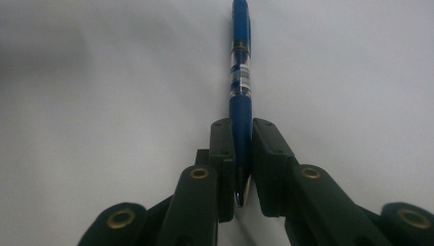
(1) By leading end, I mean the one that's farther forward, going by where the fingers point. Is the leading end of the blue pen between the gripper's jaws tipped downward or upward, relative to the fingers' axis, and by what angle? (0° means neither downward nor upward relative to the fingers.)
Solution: Up by 45 degrees
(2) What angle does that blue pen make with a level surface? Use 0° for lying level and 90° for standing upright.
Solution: 3 degrees
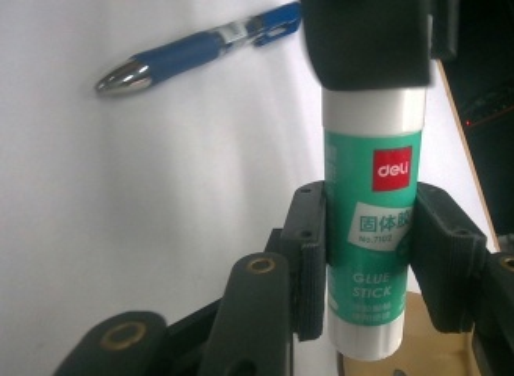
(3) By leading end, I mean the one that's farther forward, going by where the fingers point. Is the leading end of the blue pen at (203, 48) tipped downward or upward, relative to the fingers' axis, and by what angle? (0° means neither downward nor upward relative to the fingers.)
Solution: Up by 19 degrees
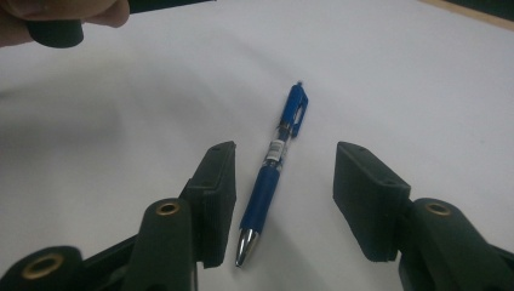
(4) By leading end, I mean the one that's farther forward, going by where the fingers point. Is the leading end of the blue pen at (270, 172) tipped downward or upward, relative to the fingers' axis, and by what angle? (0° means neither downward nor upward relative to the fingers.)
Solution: Up by 29 degrees
